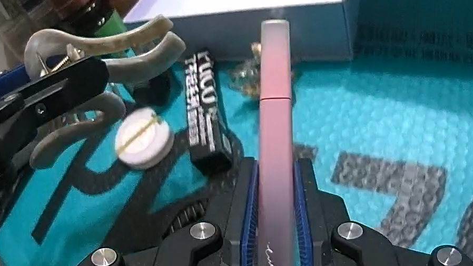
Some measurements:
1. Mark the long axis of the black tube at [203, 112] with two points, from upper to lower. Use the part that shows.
[196, 52] and [213, 173]
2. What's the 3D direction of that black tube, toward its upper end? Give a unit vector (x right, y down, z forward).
x=-0.17, y=-0.77, z=0.61
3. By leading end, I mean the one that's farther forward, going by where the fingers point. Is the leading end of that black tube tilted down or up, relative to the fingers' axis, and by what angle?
up by 29°
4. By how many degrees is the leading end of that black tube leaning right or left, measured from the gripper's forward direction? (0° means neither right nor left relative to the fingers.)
left by 17°
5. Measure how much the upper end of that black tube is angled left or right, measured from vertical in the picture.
left by 8°
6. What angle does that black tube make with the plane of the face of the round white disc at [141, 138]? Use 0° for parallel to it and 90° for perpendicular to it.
4°
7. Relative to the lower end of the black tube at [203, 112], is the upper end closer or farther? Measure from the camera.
farther
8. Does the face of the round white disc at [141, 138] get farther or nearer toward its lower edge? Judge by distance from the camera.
nearer
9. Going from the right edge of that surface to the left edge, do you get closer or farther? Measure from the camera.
farther
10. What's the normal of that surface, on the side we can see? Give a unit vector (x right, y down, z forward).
x=-0.31, y=-0.49, z=-0.81
